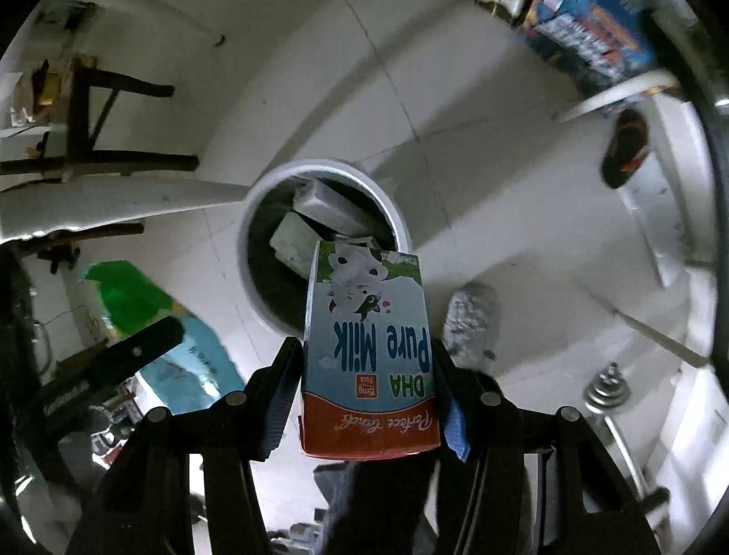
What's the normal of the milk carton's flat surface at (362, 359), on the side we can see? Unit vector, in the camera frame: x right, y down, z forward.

[0.19, -0.49, -0.85]

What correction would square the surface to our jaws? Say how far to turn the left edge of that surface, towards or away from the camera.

Turn it 10 deg away from the camera.

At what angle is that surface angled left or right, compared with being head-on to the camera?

11 deg right.

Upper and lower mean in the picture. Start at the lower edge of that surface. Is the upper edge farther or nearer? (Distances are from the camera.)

Farther.

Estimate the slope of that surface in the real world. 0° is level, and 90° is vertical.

51 deg.

